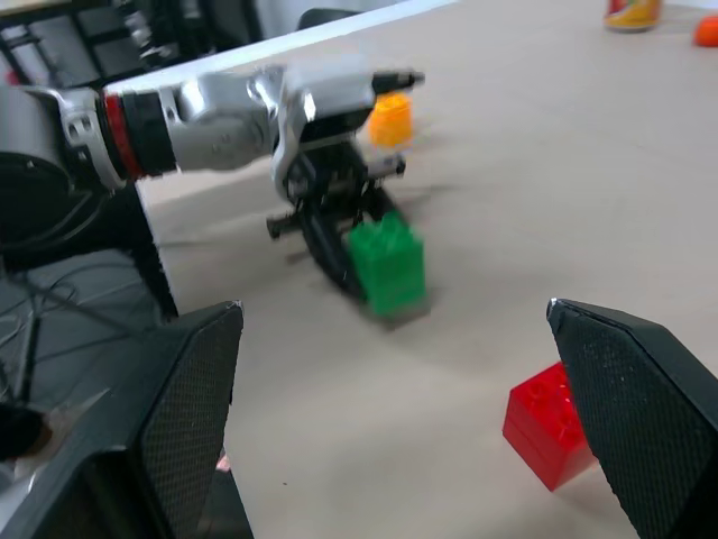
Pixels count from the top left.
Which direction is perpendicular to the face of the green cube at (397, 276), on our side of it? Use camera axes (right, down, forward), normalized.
x=0.35, y=0.53, z=-0.77
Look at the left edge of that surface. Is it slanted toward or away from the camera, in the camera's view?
toward
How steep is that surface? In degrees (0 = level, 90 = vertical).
86 degrees
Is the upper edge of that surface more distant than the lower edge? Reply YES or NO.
NO
